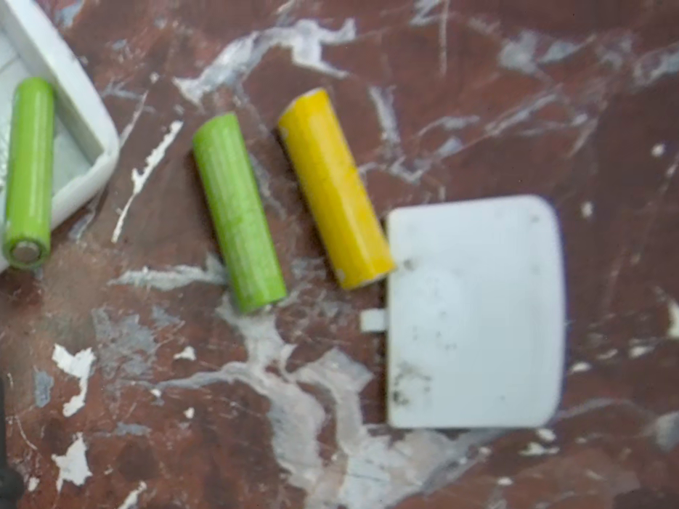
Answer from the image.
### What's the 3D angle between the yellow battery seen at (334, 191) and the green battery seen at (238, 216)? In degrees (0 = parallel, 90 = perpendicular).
4 degrees

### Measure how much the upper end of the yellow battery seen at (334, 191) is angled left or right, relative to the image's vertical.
left by 20 degrees

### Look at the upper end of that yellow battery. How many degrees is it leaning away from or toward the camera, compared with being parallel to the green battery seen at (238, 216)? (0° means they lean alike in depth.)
toward the camera by 3 degrees

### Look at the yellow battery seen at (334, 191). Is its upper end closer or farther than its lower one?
farther

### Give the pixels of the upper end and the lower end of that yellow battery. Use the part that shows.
(300, 95) and (367, 283)

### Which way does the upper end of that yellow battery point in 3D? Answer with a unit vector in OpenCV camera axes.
[-0.37, -0.92, 0.10]

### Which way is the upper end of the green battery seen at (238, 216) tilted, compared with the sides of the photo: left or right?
left

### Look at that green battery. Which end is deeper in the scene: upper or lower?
the upper end

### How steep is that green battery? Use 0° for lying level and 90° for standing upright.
0 degrees

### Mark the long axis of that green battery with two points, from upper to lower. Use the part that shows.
(210, 119) and (264, 306)

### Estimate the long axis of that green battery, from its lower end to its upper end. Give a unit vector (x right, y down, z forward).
[-0.33, -0.93, 0.15]

